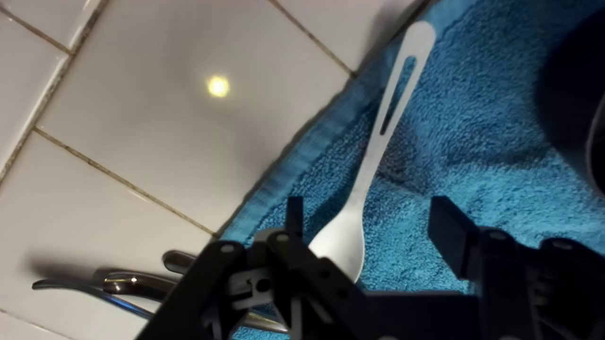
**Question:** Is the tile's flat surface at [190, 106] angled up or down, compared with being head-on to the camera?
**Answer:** down

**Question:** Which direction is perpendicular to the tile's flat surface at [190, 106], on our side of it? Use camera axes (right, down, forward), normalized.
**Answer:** [0.09, 0.41, -0.91]

